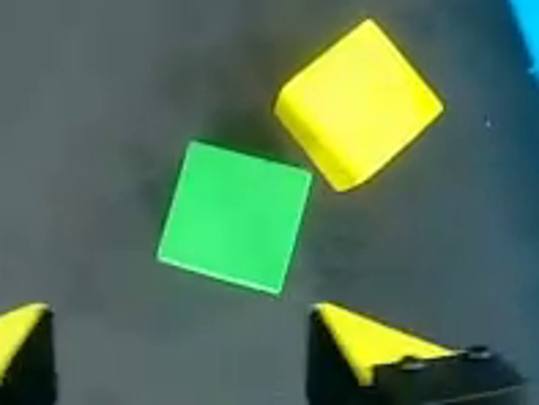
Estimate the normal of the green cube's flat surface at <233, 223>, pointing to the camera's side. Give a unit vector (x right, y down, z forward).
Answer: (0.07, -0.05, -1.00)
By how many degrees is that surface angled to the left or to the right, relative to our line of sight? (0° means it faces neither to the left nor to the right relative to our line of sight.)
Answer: Right by 1°
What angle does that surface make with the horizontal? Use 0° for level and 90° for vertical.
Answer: 0°
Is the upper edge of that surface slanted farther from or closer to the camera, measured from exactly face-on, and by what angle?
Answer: Farther by 1°
